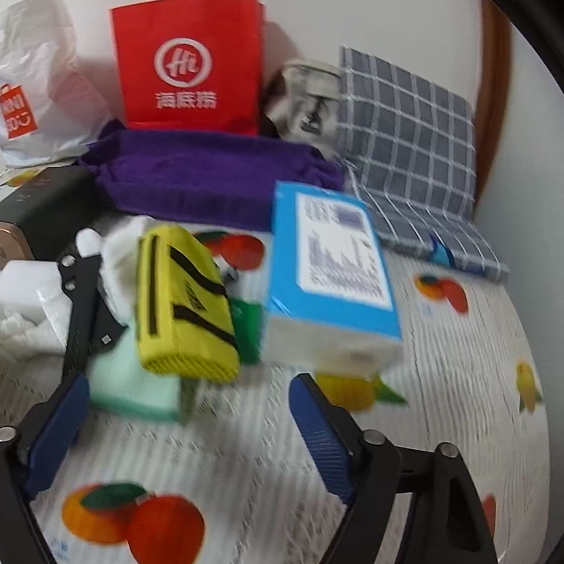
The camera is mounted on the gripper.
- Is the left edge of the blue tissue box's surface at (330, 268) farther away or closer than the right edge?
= closer
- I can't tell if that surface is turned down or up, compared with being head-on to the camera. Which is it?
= up
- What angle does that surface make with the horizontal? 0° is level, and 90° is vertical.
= 2 degrees
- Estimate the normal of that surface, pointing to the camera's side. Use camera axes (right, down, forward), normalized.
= [0.18, -0.67, -0.71]
